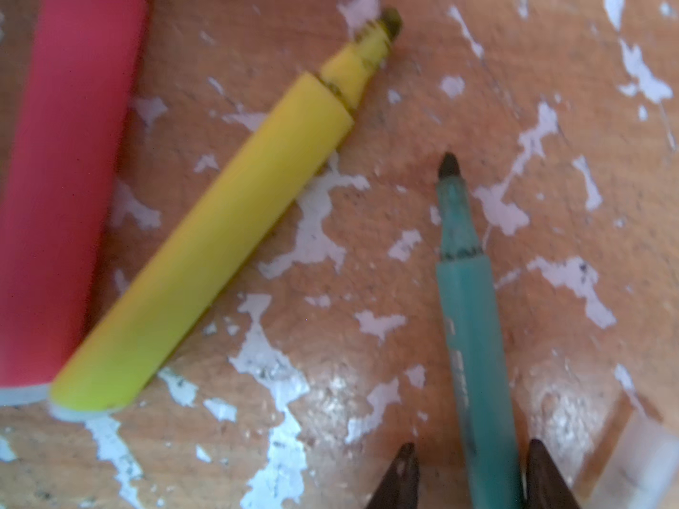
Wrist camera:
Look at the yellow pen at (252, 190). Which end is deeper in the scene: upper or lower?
The lower end.
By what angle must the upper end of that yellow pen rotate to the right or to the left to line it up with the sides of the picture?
Turn it to the left by 39°.
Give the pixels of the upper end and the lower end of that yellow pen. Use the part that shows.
(396, 11) and (65, 420)
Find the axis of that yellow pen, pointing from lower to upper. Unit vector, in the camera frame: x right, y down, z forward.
[0.62, -0.76, -0.21]
